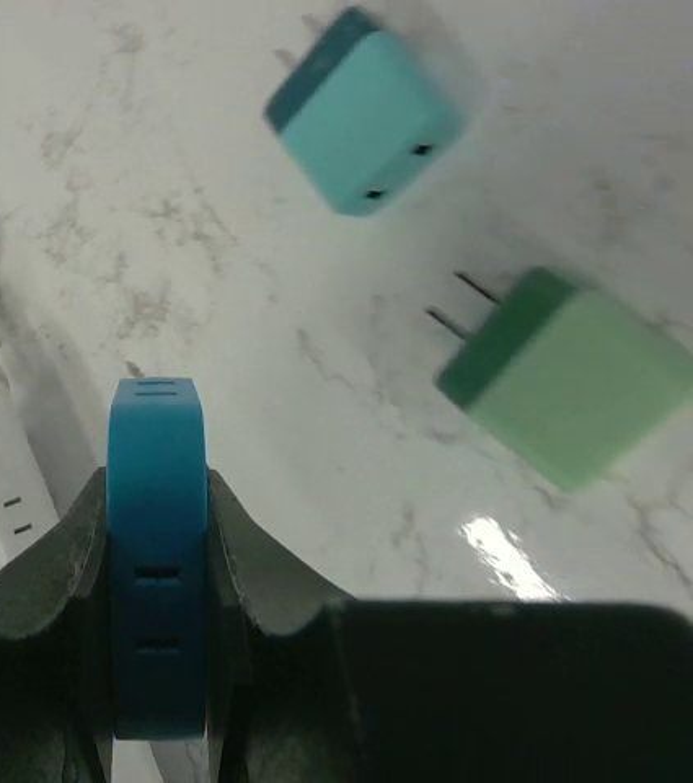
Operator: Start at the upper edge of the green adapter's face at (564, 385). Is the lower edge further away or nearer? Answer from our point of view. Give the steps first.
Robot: Normal (right, down, forward): (-0.44, 0.15, -0.89)
Result: Further away.
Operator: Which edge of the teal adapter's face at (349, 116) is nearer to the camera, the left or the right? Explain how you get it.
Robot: Normal (right, down, forward): (-0.42, 0.19, -0.89)
Result: The right edge.
